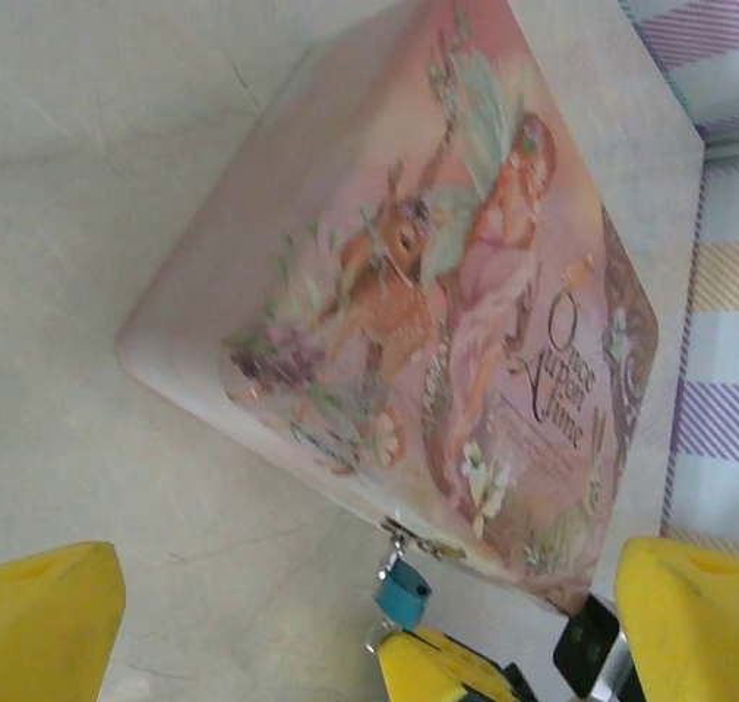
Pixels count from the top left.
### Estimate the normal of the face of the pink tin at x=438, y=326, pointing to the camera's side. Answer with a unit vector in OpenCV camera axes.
[0.71, 0.06, -0.70]

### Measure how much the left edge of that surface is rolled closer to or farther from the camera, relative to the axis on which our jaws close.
Closer to the camera by 45°.

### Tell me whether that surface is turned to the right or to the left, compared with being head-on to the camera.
To the right.

